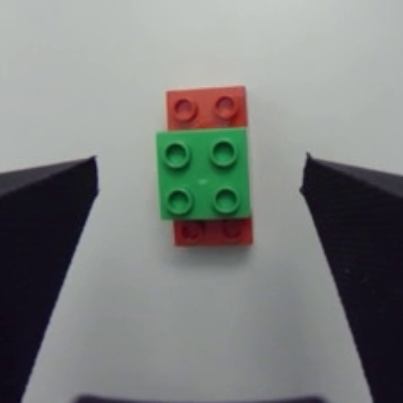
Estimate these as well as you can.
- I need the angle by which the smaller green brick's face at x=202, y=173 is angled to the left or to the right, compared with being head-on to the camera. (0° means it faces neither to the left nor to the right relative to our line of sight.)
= 13 deg left
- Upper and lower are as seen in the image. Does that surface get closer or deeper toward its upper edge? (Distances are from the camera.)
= closer
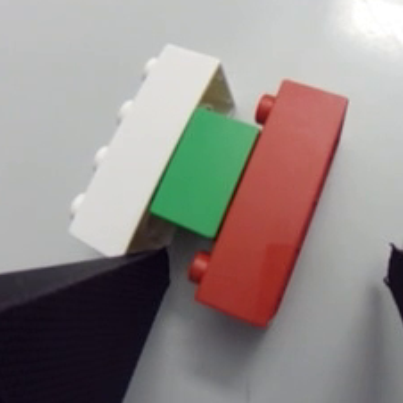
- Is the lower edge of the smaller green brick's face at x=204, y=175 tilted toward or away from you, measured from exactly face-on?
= toward
